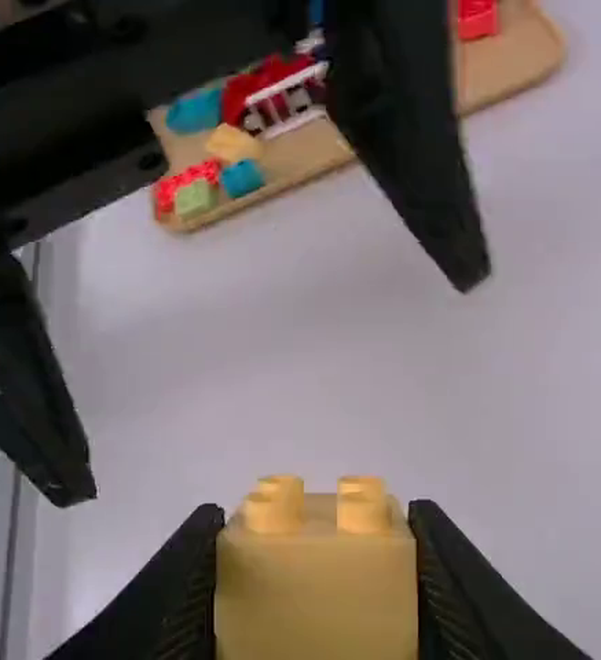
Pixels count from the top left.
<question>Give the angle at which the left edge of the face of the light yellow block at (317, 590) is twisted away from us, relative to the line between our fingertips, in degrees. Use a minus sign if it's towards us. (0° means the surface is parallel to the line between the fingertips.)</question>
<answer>2</answer>
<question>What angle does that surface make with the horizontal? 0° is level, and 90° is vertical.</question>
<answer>29 degrees</answer>
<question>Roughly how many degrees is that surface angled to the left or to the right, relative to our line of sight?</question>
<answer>to the left by 3 degrees</answer>
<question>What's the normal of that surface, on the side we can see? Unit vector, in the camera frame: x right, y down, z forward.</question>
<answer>x=-0.07, y=-0.07, z=-0.99</answer>
